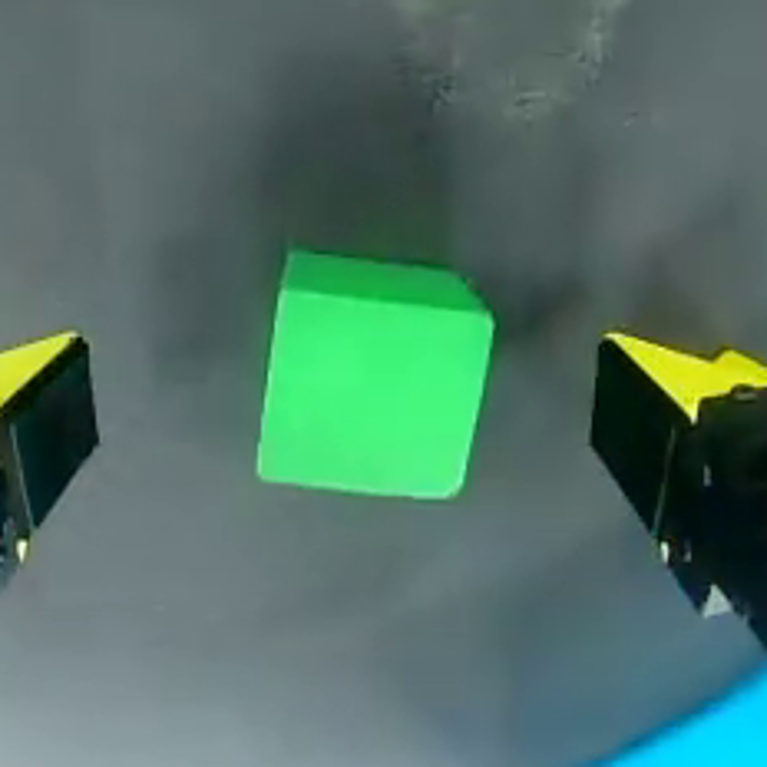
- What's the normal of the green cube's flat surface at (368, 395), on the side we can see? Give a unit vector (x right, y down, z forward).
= [0.06, 0.32, -0.95]
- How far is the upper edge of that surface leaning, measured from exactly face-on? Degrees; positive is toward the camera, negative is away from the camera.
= 20
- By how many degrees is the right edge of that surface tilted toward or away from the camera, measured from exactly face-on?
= 2° away from the camera
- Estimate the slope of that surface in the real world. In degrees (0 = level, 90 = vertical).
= 2°
